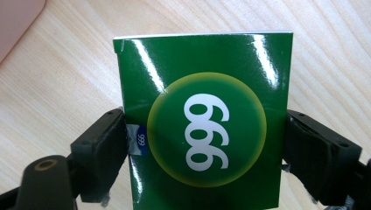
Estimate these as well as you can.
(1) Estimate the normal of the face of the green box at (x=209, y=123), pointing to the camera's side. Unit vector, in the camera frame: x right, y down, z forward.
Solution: (-0.02, 0.20, -0.98)
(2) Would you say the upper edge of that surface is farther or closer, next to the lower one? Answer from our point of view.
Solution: closer
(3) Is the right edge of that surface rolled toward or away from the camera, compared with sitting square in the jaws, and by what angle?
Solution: toward by 2 degrees
